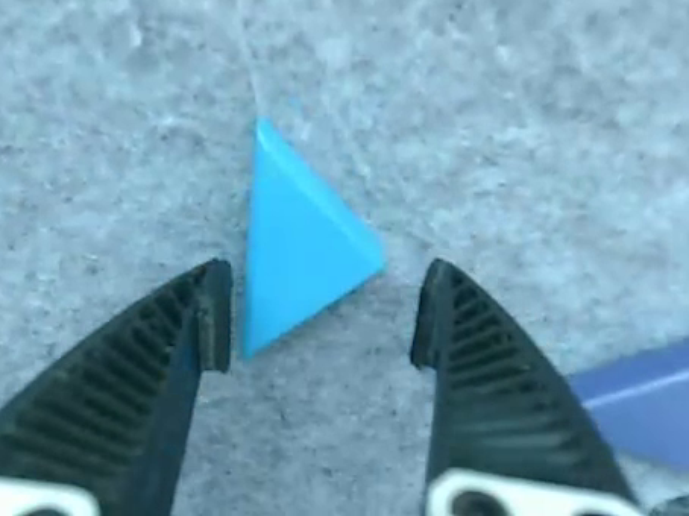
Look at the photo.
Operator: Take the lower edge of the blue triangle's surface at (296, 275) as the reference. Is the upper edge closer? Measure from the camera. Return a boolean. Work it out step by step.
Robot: Normal (right, down, forward): (-0.04, 0.46, -0.88)
Result: True
